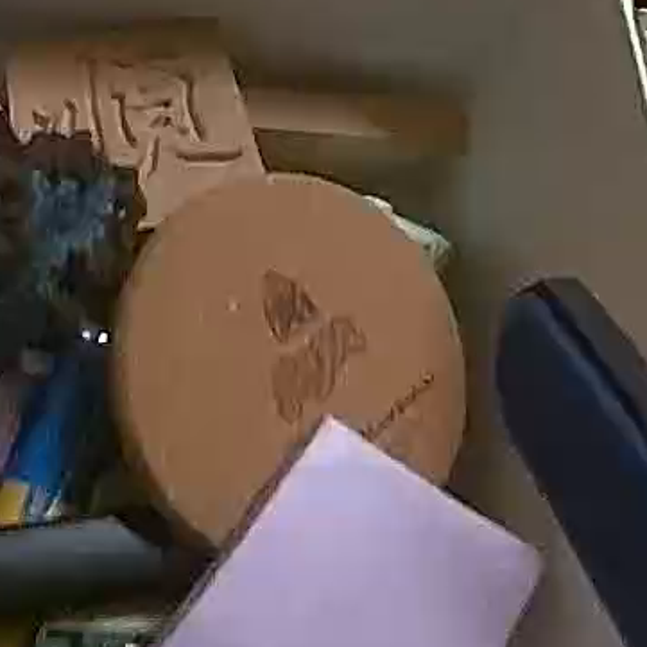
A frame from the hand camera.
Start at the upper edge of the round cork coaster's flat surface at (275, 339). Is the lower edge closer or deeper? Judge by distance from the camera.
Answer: closer
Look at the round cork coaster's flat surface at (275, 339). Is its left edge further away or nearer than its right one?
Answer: nearer
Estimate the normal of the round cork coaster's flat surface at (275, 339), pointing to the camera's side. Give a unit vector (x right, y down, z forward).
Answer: (0.54, -0.23, -0.81)
